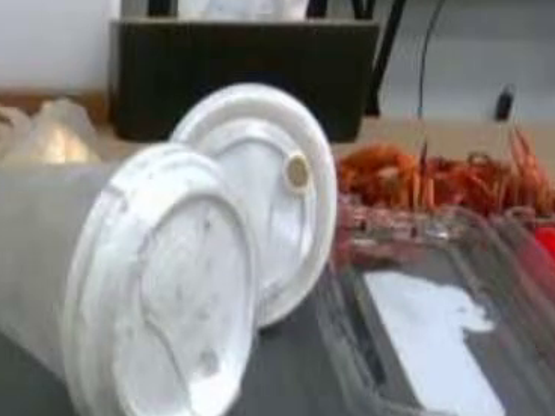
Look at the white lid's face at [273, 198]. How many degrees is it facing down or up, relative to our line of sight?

1° down.

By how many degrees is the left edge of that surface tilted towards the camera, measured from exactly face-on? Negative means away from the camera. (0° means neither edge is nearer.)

15

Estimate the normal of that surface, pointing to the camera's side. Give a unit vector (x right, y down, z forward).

(0.26, 0.02, -0.97)

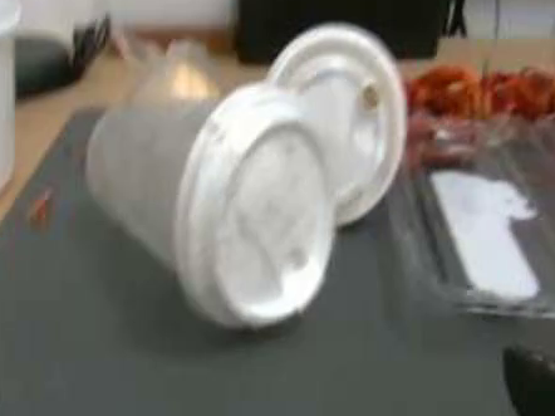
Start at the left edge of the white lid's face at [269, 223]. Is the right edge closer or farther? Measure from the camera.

Farther.

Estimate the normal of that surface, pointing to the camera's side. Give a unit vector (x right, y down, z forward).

(0.62, 0.22, -0.76)

